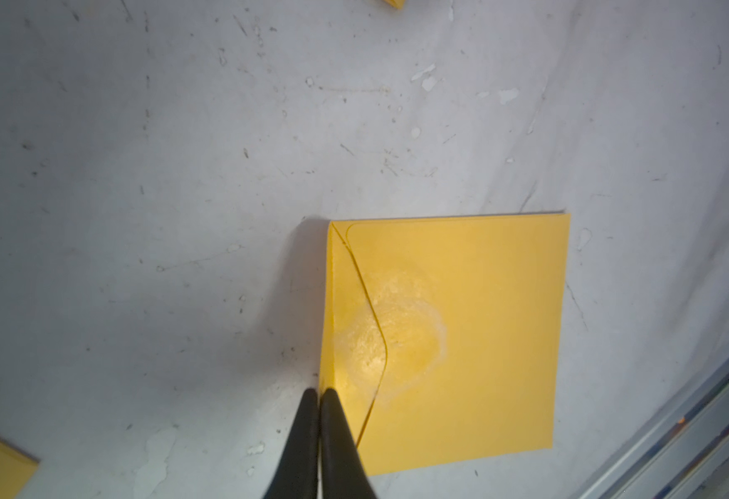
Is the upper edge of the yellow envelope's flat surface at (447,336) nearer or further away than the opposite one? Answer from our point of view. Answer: Nearer.
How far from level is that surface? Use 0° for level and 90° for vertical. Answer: 1 degree.
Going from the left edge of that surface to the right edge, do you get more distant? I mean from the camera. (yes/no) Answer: Yes.
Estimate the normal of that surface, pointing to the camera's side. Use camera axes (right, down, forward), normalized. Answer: [0.30, 0.13, -0.95]
